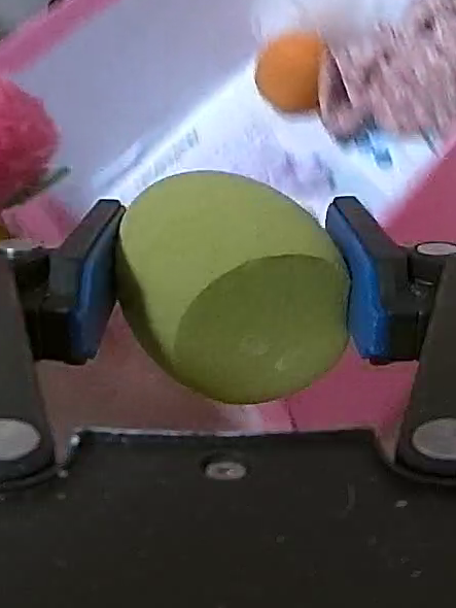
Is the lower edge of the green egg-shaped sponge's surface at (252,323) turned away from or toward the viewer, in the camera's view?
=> away
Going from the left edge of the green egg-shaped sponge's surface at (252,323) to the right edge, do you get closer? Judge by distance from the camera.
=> no
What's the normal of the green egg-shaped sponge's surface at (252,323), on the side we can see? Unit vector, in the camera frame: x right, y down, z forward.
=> [0.28, 0.49, -0.82]
